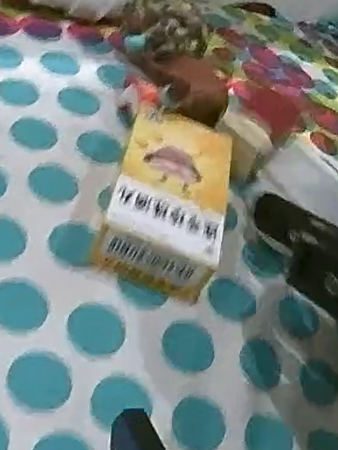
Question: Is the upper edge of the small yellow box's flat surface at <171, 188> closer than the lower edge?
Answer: nope

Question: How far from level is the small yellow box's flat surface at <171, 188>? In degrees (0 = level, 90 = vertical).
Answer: 1 deg

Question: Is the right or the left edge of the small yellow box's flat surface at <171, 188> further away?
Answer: the right edge

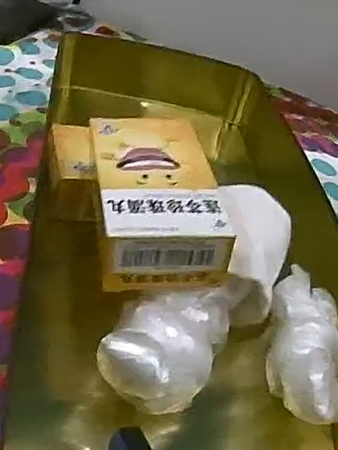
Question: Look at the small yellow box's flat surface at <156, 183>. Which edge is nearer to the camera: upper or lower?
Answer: the lower edge

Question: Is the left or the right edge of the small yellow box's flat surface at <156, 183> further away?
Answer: the right edge

